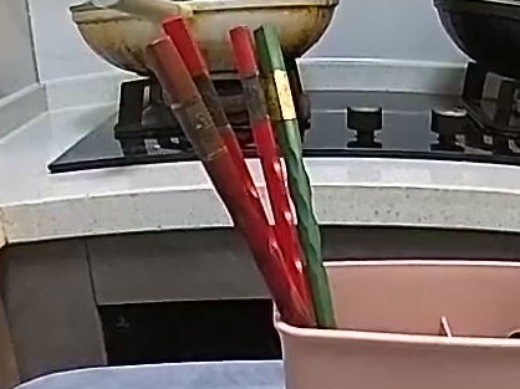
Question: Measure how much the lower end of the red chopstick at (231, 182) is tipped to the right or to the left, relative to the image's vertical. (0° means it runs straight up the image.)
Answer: To the right by 28°

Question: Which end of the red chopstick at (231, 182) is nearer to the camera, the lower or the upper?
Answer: The upper end

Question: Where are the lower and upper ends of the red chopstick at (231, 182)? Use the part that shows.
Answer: (304, 328) and (154, 39)

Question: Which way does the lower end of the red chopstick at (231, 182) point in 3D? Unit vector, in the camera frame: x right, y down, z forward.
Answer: [0.41, 0.87, 0.27]

